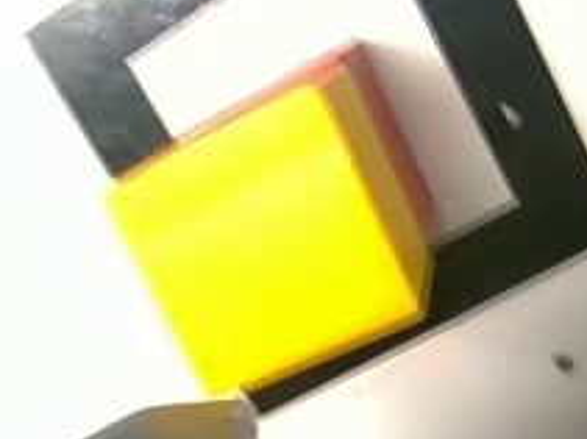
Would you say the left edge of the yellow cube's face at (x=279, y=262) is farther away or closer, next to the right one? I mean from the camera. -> Farther away.
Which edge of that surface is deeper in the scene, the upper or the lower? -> The lower edge.
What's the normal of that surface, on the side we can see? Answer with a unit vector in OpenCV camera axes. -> [-0.16, 0.19, -0.97]
